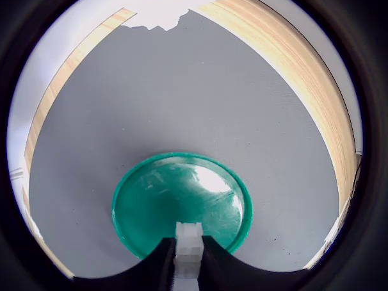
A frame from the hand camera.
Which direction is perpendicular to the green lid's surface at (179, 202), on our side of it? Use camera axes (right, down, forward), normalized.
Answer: (0.03, 0.00, -1.00)
